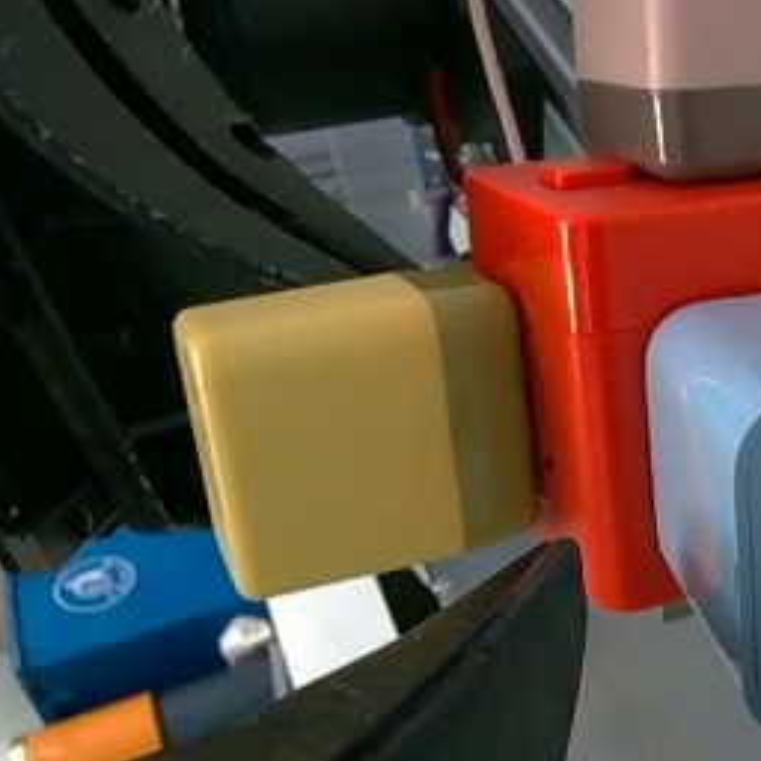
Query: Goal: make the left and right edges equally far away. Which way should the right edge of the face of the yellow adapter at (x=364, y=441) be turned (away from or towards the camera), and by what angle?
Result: Turn it 7° towards the camera
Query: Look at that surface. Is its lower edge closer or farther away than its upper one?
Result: Farther away
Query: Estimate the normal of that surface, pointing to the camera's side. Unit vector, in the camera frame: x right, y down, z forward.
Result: x=0.13, y=0.21, z=-0.97
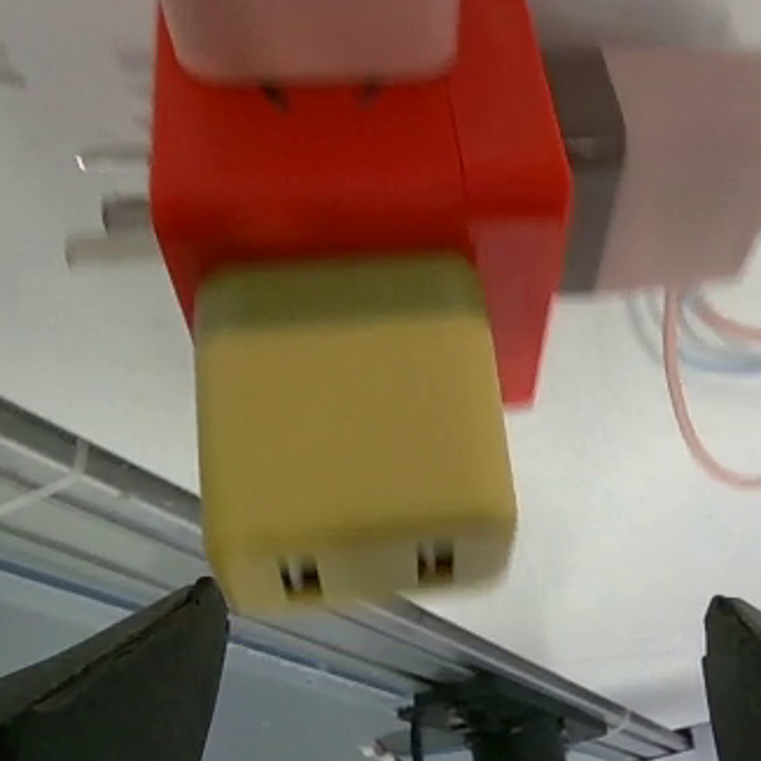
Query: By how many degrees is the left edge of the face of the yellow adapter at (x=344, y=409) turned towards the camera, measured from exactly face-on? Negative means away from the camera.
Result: -4
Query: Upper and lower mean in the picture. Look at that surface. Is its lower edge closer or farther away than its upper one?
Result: Closer
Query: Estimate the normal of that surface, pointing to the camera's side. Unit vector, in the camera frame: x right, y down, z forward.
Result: x=-0.03, y=-0.52, z=-0.86
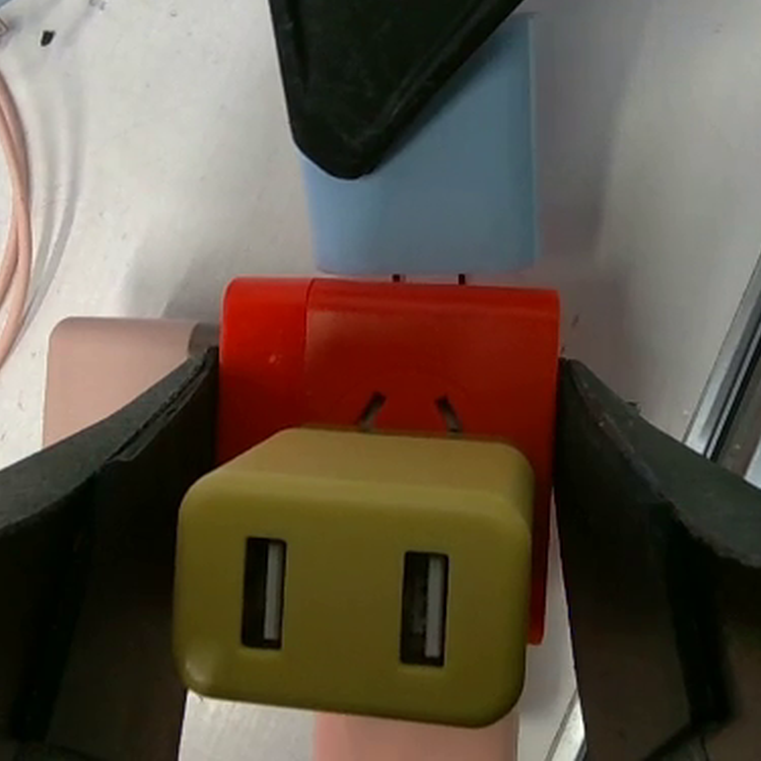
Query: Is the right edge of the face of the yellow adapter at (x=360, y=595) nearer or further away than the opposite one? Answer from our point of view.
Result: Nearer
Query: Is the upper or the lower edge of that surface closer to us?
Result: Upper
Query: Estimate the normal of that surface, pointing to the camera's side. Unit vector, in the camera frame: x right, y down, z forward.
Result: x=-0.15, y=0.12, z=-0.98
